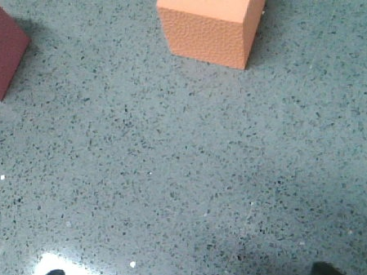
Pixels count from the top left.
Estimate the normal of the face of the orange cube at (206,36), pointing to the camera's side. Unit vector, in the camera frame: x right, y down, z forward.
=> x=-0.30, y=0.91, z=-0.28
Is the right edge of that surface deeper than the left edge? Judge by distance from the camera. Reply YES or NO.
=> NO
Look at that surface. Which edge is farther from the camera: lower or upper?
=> The lower edge.
